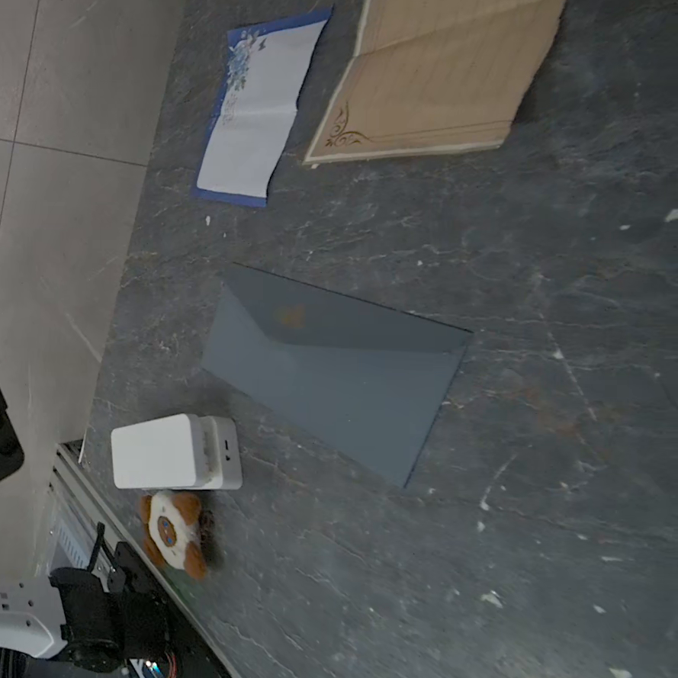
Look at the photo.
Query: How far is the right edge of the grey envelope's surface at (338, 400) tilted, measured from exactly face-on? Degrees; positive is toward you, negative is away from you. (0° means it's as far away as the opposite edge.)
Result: 41
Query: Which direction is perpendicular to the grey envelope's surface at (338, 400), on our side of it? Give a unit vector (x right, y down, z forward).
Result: (-0.66, -0.06, -0.75)
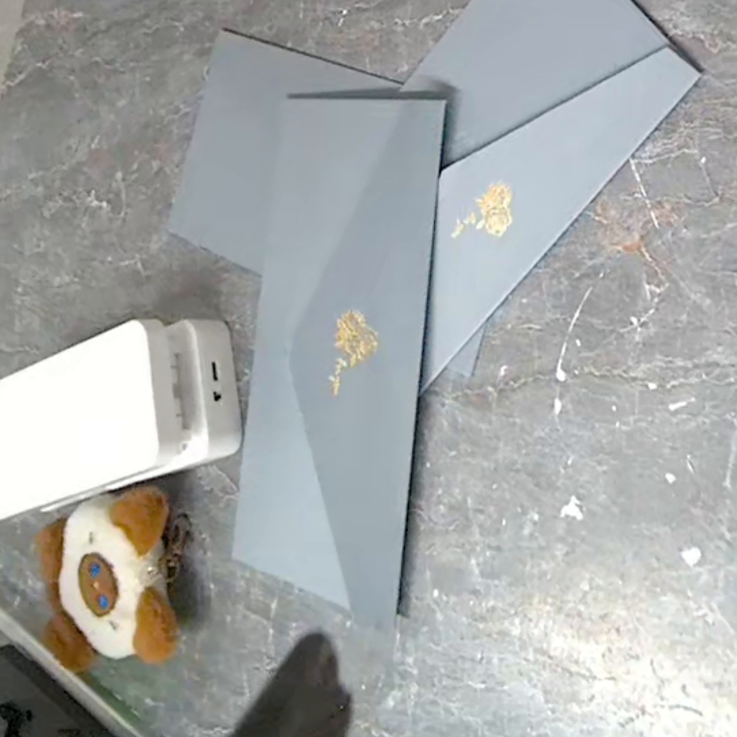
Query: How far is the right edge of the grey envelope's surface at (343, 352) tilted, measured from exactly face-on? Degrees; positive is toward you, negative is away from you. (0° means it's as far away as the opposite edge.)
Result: 43
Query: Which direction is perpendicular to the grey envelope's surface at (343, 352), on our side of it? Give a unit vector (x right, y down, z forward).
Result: (-0.66, 0.05, -0.75)
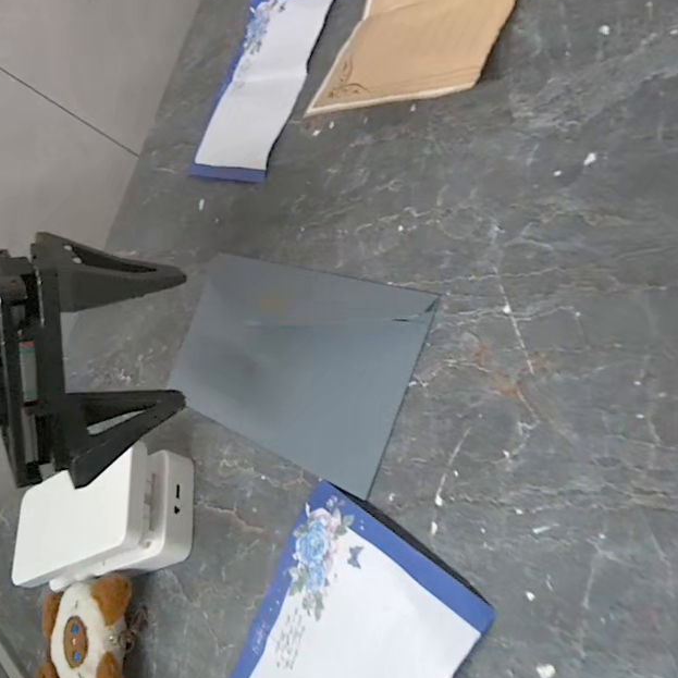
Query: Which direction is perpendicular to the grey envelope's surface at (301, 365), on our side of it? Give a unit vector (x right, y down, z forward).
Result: (-0.65, -0.32, -0.69)
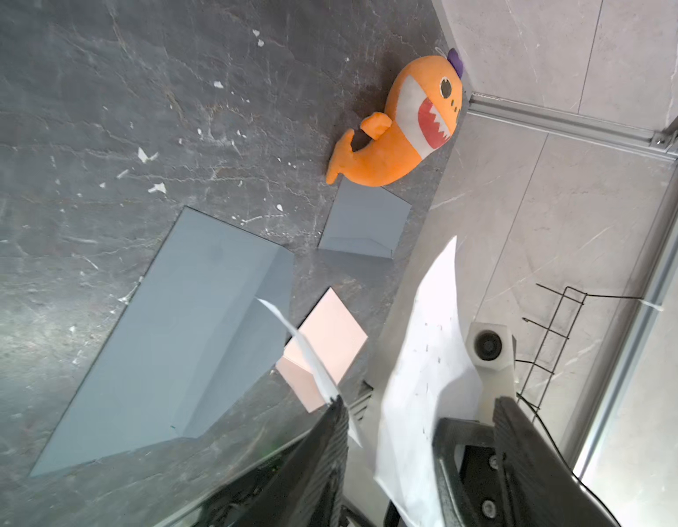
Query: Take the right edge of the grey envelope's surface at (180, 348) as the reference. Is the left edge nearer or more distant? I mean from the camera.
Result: nearer
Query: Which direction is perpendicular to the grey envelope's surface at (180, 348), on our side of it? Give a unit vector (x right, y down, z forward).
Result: (0.72, 0.38, -0.58)
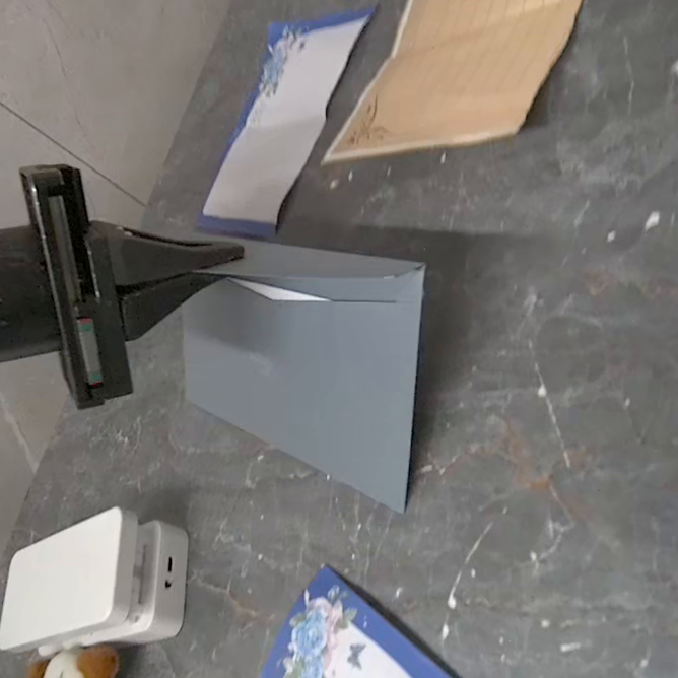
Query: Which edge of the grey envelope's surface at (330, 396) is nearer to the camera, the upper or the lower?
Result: the upper edge
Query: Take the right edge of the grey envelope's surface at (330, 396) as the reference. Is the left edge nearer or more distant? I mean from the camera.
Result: more distant
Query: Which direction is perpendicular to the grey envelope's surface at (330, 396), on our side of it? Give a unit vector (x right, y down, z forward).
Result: (-0.73, 0.19, -0.65)
